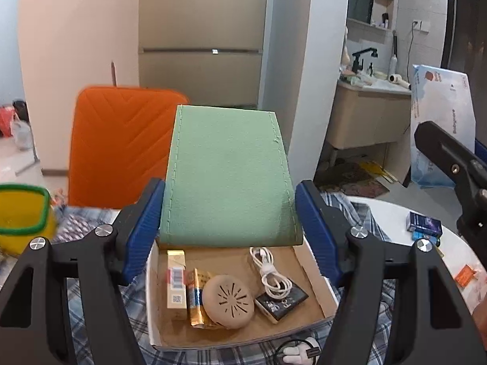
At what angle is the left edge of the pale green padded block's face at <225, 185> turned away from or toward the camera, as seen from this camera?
5° toward the camera

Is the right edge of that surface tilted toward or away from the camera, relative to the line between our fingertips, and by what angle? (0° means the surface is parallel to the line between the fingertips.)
4° away from the camera

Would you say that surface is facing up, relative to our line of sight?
yes

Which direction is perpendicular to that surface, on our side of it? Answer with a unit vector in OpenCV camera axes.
(0.14, -0.48, -0.87)

